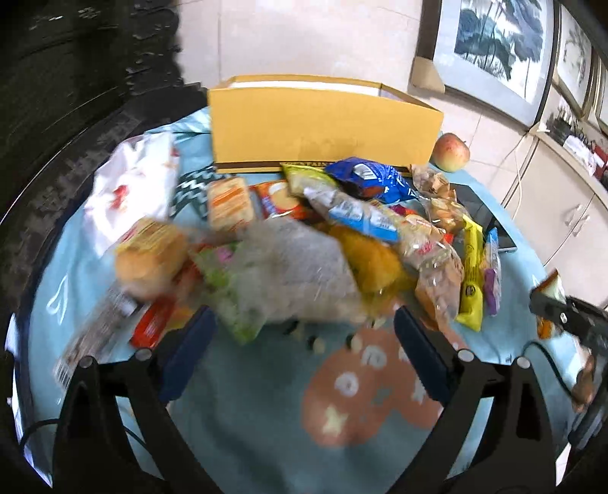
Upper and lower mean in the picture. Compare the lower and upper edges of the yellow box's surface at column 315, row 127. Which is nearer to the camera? the upper edge
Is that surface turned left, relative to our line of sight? no
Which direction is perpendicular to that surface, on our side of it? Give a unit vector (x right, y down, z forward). (0.11, 0.75, -0.65)
